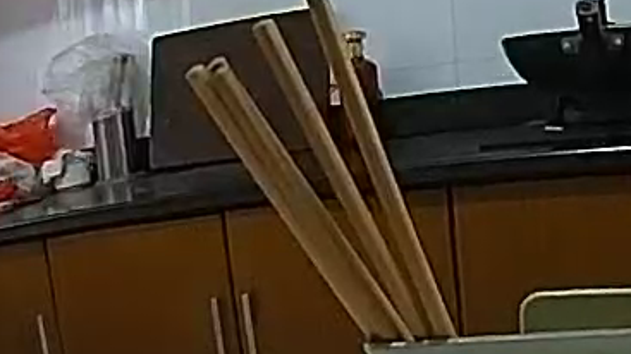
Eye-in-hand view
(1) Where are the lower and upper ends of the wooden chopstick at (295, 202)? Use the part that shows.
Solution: (393, 342) and (200, 60)
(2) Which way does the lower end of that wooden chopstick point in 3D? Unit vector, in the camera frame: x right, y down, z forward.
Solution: [0.55, 0.80, 0.23]
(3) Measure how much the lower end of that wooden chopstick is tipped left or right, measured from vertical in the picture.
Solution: 34 degrees right
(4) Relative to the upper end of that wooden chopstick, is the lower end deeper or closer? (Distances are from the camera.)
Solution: deeper
